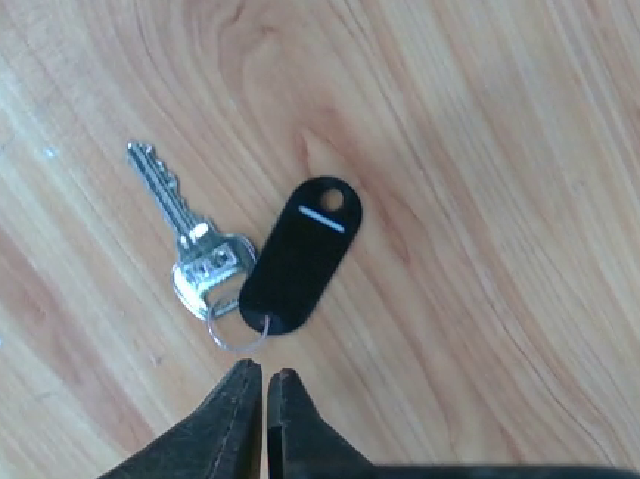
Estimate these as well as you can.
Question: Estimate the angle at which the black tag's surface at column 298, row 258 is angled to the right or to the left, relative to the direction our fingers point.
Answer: to the right by 5 deg

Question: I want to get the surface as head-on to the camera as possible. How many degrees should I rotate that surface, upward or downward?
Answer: turn it upward by 14 deg

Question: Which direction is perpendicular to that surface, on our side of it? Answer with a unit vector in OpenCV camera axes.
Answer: (0.11, 0.21, -0.97)

